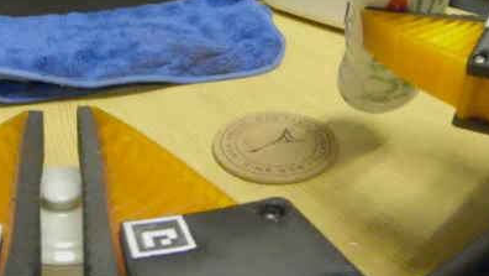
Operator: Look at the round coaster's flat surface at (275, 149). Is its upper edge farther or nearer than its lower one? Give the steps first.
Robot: Normal (right, down, forward): x=0.11, y=-0.79, z=-0.60
Result: farther
